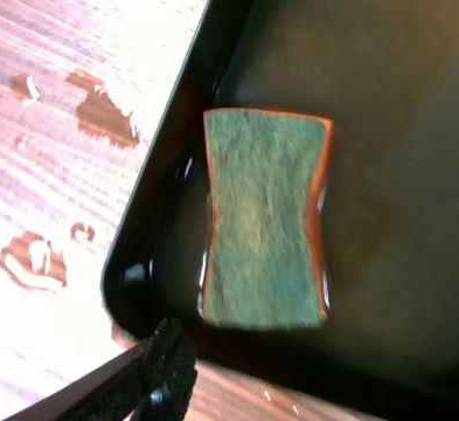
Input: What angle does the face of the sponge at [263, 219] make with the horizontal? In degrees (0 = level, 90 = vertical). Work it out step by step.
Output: Normal (right, down, forward): x=-0.16, y=0.13, z=-0.98
Up: x=-0.22, y=0.10, z=-0.97
Result: 4°
